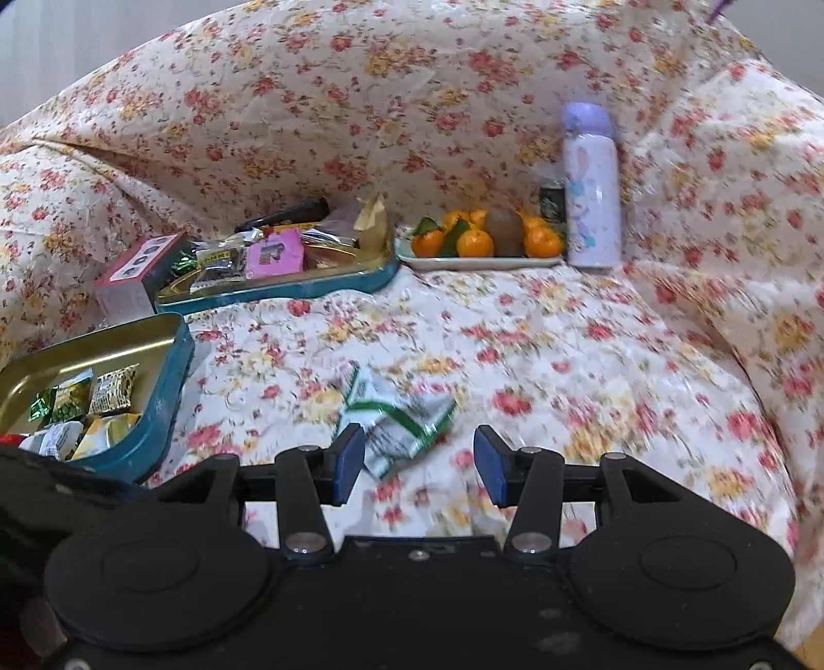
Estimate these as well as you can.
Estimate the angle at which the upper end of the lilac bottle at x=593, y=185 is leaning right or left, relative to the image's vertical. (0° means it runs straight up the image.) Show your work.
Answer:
Ends: upper x=584, y=101; lower x=595, y=270
Result: 4° left
